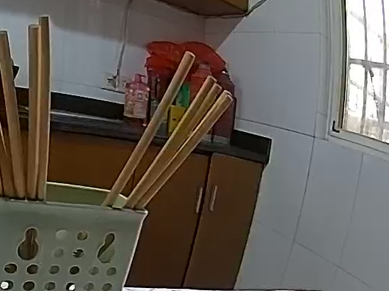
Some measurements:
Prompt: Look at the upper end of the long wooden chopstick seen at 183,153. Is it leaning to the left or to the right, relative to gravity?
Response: Right

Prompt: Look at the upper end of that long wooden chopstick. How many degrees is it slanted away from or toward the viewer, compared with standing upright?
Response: Away by 2°

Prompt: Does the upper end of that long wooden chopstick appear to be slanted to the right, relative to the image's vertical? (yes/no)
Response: Yes

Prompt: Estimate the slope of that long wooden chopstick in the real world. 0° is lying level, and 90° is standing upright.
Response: 61°

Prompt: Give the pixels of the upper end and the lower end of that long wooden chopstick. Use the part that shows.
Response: 229,93 and 134,211

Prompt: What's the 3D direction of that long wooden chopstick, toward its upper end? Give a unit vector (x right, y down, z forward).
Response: (0.66, -0.75, 0.01)

